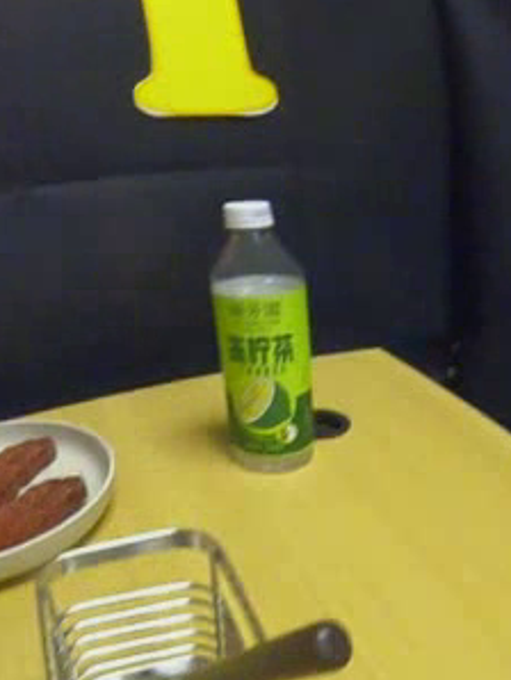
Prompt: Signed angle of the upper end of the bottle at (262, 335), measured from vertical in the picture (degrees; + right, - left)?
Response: -5

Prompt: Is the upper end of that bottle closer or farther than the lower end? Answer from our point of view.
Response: Closer

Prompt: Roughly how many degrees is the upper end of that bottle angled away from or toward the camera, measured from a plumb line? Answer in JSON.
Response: {"direction": "away", "degrees": 10}

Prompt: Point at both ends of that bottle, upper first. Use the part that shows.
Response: (248, 201) and (271, 471)

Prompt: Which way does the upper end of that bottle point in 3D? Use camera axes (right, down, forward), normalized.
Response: (-0.05, -0.99, -0.15)

